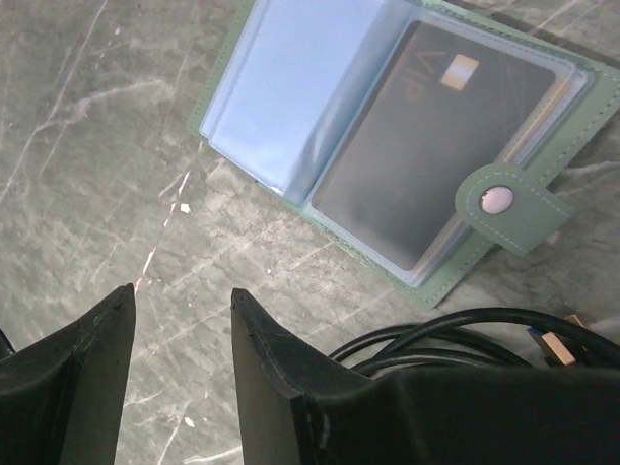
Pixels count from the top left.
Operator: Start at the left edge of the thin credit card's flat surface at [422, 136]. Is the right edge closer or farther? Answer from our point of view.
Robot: closer
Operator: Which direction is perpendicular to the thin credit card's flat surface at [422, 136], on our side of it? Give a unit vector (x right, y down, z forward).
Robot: [-0.42, 0.13, -0.90]
